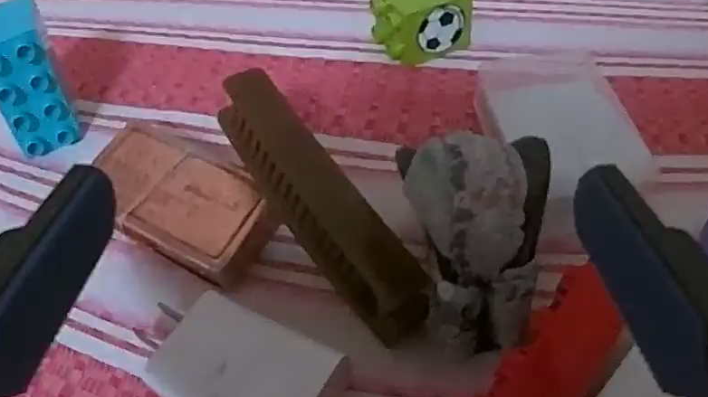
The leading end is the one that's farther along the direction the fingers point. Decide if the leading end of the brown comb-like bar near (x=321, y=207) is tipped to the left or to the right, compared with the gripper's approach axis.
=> left
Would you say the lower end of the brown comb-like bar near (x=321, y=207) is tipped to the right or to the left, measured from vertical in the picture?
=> right
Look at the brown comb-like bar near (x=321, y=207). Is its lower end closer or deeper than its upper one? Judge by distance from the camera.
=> closer
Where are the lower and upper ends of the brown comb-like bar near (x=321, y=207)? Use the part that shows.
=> (x=422, y=331) and (x=227, y=78)
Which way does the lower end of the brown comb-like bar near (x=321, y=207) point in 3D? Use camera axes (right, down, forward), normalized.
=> x=0.60, y=0.76, z=-0.25
